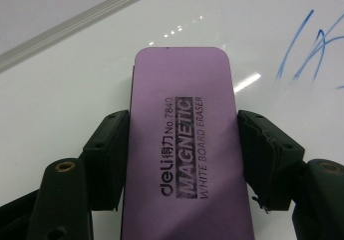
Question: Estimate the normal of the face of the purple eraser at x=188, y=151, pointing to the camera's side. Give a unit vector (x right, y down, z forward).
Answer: x=0.03, y=-0.41, z=-0.91

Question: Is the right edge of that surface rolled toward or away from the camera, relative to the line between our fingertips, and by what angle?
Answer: 0 degrees.

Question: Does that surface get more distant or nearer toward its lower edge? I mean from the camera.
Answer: Nearer.

